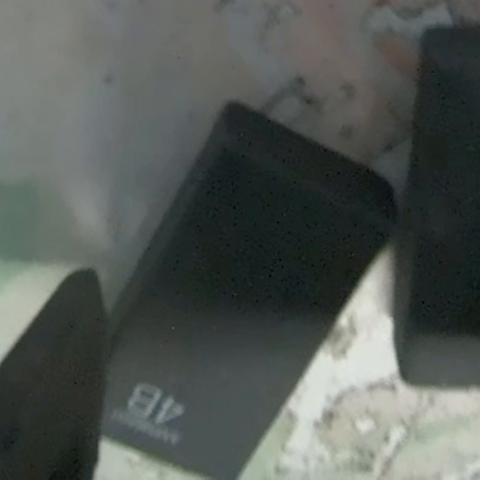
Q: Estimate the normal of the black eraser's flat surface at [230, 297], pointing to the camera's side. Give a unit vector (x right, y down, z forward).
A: (-0.05, 0.66, -0.75)
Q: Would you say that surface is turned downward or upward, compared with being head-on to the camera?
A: down
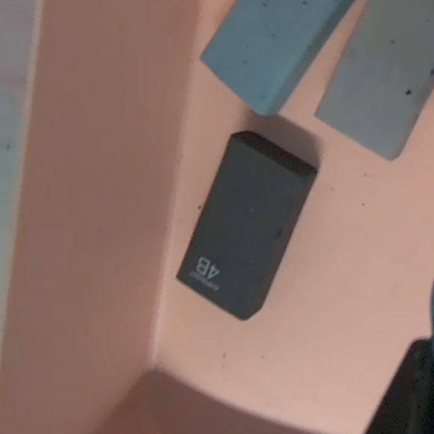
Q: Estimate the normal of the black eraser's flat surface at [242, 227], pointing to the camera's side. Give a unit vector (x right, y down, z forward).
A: (-0.56, 0.26, -0.78)
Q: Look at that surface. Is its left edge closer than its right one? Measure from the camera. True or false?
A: false
